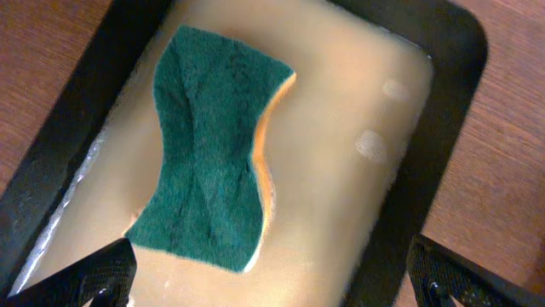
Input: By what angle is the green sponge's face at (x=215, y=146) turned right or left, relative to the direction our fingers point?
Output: 6° right.
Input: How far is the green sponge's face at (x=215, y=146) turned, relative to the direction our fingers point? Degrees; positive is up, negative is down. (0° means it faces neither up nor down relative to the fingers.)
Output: 31
